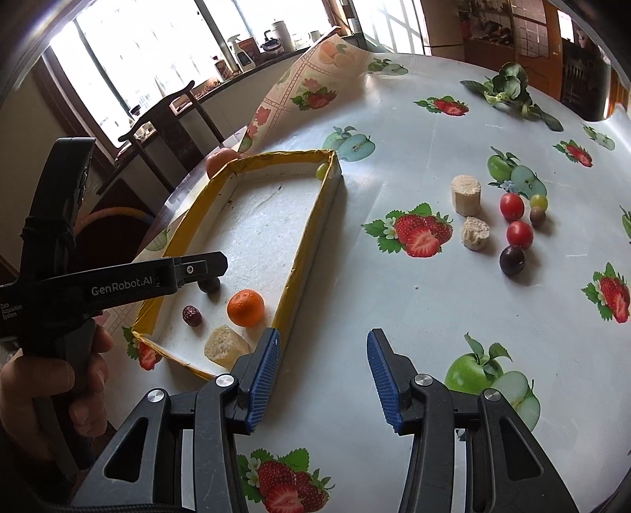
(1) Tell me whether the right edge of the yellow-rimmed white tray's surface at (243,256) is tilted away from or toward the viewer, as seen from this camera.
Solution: toward
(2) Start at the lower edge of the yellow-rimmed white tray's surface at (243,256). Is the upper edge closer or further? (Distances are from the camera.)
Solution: further
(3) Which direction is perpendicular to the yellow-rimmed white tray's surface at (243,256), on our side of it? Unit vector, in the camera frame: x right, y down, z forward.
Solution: x=-0.28, y=-0.56, z=-0.78
